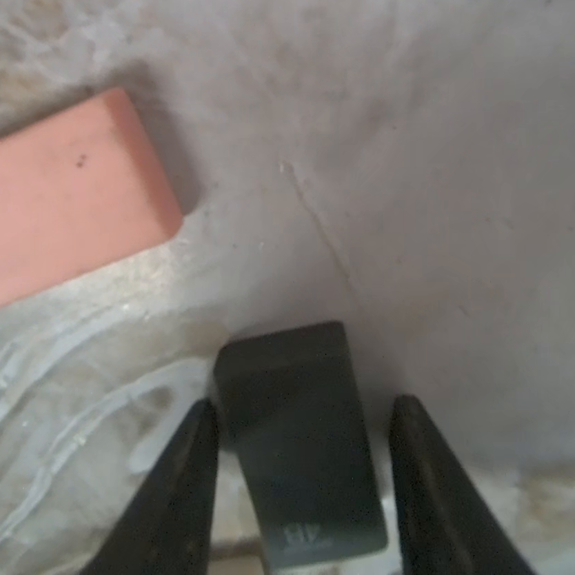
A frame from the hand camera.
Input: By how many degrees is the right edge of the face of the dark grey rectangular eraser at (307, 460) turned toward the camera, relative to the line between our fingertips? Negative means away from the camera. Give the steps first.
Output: Normal (right, down, forward): [-0.06, 0.47, -0.88]
Line between the fingertips: [1.00, 0.01, -0.04]
Result: 1
